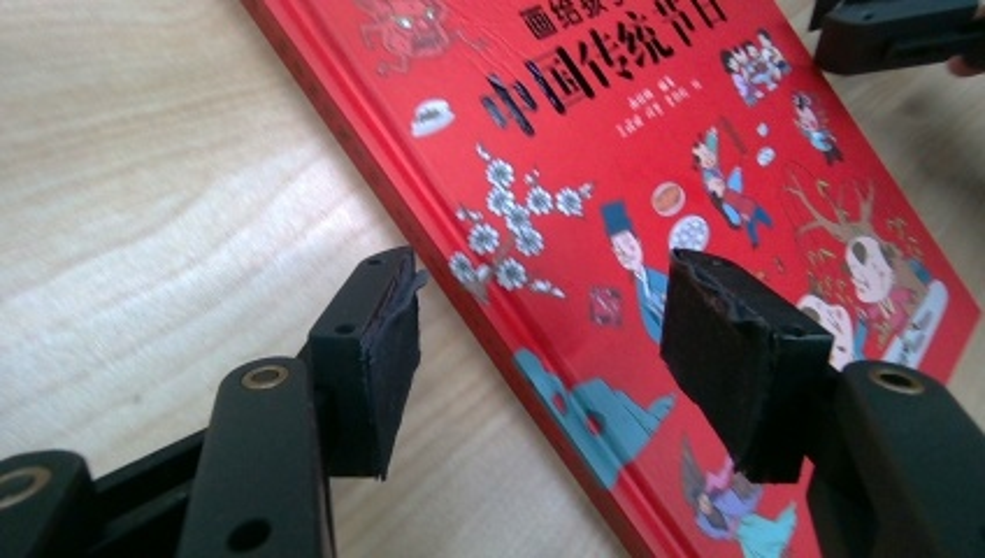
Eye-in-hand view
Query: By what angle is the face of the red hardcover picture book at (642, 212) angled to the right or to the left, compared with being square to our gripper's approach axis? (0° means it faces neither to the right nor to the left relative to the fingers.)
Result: to the right by 27 degrees
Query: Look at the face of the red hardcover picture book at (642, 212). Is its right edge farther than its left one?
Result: yes
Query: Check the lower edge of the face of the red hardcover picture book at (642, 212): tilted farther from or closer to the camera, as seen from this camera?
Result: closer to the camera
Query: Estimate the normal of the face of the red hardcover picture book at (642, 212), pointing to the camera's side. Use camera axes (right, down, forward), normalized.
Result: [0.39, -0.24, -0.89]
